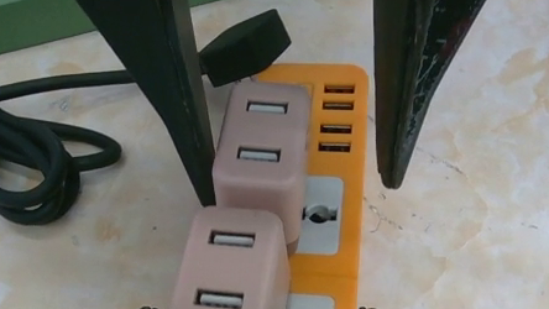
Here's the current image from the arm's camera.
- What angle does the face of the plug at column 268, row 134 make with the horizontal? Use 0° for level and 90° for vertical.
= 5 degrees.
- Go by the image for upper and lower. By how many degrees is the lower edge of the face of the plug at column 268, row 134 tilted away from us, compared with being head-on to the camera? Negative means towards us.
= -45
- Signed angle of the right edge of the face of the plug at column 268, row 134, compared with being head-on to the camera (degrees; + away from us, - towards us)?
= -2
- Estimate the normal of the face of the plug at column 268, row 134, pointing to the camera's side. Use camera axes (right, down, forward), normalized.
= x=-0.02, y=-0.68, z=-0.73
